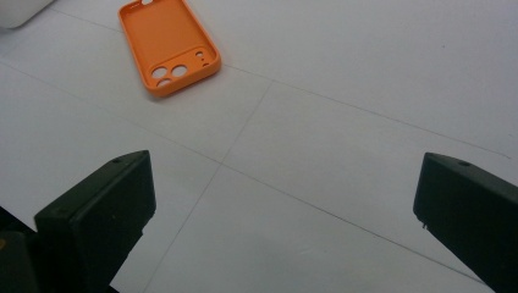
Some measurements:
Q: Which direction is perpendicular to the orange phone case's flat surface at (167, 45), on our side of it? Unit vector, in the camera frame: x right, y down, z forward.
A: [-0.10, -0.47, -0.88]
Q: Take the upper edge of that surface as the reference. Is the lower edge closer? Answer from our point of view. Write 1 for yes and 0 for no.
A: 1
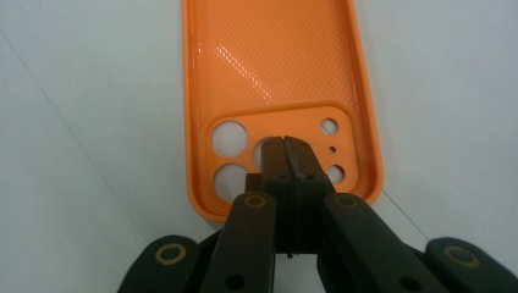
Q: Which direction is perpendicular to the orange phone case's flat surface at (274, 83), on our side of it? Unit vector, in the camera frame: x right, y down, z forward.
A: [-0.10, -0.16, -0.98]
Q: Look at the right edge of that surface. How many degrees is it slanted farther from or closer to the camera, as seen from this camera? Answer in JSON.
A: {"direction": "closer", "degrees": 3}
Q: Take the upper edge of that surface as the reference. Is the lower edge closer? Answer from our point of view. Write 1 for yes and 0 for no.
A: 1
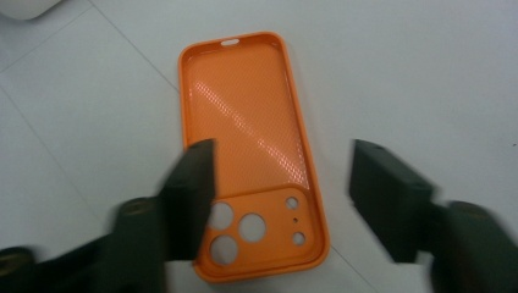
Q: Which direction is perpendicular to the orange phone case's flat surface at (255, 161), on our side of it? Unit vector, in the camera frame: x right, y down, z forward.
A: [-0.06, -0.29, -0.96]
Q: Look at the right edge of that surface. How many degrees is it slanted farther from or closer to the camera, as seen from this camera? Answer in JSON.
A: {"direction": "closer", "degrees": 4}
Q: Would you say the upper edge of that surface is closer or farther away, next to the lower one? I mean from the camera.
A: farther away
